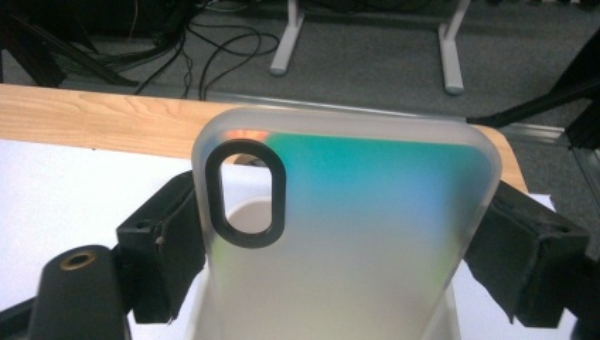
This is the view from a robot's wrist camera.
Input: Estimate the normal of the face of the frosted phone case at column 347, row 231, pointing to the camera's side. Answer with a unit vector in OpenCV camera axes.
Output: (0.00, 0.47, -0.88)
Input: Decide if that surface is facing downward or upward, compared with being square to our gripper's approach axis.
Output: Downward.
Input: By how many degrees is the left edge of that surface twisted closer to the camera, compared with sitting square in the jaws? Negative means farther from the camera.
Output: 0
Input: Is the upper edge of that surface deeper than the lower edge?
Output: No.
